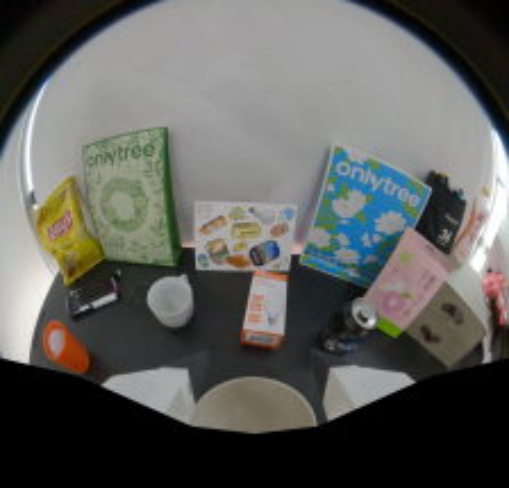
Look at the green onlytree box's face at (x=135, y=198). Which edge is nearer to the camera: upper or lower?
The upper edge
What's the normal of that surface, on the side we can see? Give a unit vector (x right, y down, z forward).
[0.03, 0.55, -0.84]
